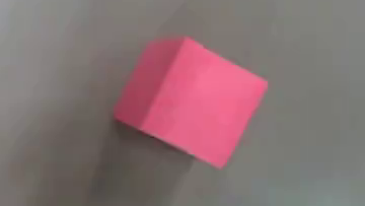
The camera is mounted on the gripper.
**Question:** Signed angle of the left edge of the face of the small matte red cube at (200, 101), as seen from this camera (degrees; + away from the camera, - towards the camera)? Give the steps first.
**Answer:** Normal (right, down, forward): x=0.44, y=0.10, z=-0.89
Result: -29

